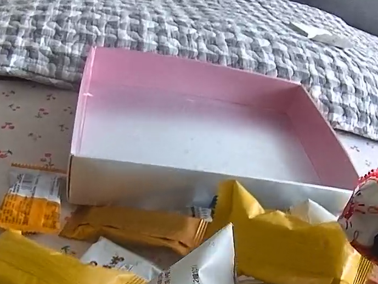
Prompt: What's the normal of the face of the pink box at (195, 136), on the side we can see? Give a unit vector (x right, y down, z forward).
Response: (0.26, -0.79, -0.56)

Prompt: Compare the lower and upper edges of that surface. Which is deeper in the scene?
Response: the upper edge

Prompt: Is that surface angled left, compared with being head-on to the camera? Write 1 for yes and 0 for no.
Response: 0

